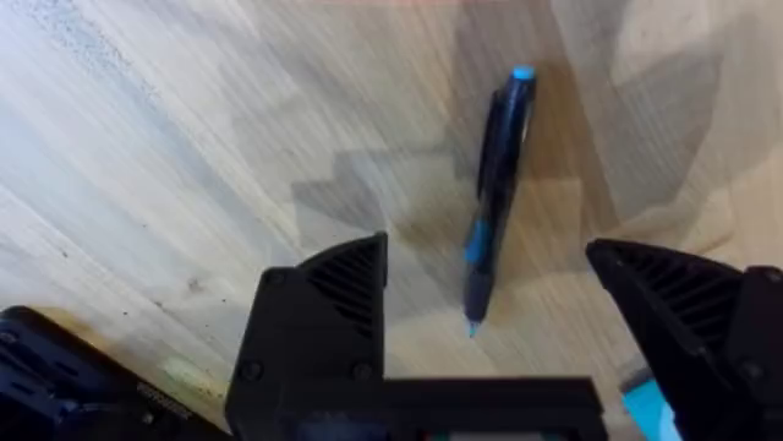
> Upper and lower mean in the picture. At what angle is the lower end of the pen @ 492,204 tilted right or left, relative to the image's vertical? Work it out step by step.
Ends: lower 469,336; upper 517,65
Result: 10° left
